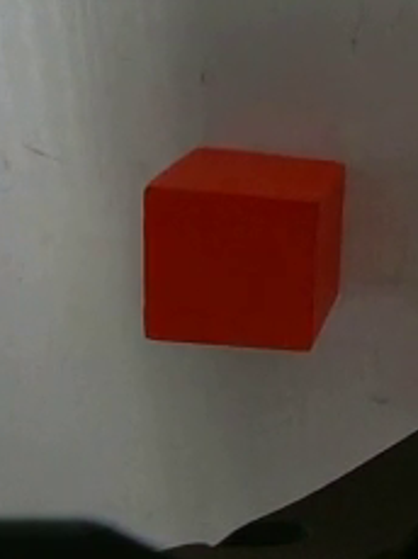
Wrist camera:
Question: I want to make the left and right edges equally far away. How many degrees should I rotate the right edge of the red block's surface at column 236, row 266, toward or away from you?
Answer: Turn it 13 deg away from me

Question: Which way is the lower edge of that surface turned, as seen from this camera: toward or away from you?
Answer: Away from me

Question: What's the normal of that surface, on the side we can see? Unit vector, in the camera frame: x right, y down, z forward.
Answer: x=-0.24, y=0.34, z=-0.91

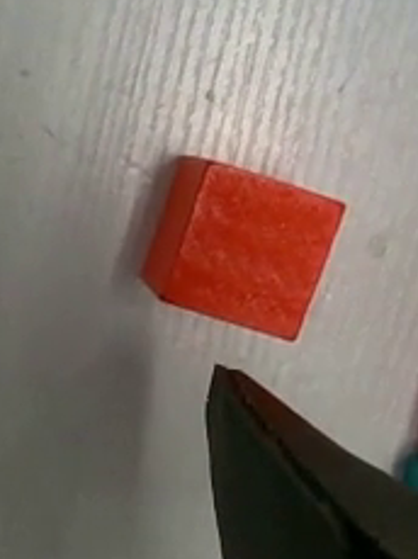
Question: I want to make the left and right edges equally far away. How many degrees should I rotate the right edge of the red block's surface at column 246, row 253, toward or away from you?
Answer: Turn it 15 deg toward me

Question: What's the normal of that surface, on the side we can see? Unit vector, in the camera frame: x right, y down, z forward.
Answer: x=0.22, y=0.15, z=-0.96

